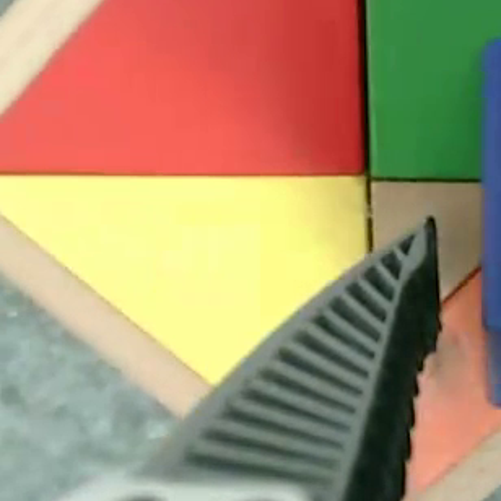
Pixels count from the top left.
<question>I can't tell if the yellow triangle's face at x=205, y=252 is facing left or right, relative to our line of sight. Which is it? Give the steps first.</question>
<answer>Normal (right, down, forward): x=-0.29, y=0.45, z=-0.85
Result: Left.</answer>
